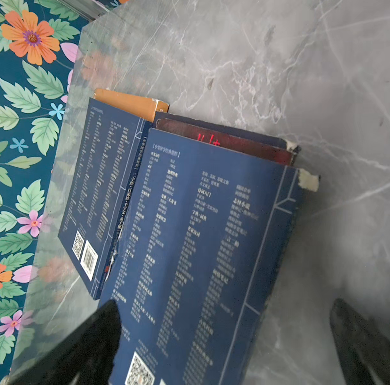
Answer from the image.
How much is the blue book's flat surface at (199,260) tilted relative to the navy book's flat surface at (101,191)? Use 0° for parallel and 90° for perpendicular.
2°
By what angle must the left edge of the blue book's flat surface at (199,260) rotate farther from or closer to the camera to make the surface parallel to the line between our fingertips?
turn it 37° closer to the camera
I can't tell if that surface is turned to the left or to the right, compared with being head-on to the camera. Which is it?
to the left
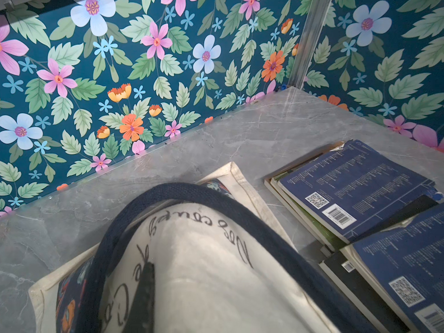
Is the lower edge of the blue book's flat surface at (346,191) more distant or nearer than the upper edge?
nearer
